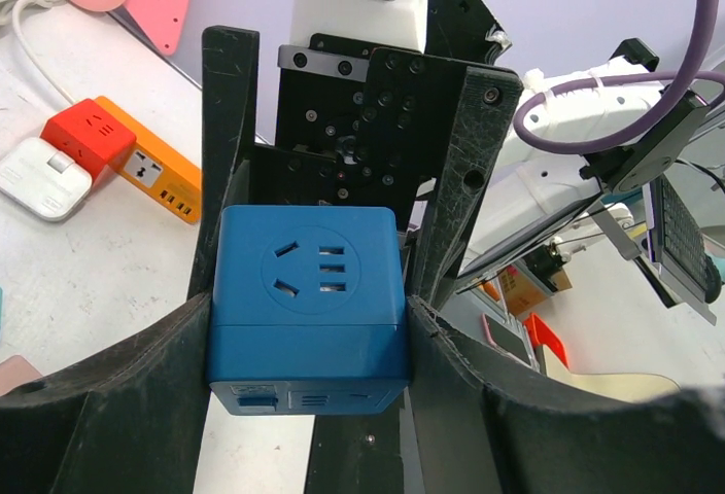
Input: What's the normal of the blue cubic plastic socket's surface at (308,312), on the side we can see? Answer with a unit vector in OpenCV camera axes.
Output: (0.13, -0.35, -0.93)
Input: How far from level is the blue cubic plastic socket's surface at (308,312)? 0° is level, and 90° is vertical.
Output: 44°
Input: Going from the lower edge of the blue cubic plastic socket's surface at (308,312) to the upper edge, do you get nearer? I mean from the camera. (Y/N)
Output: N
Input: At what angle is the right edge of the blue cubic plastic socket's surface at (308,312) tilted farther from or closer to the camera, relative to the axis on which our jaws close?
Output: farther by 4°
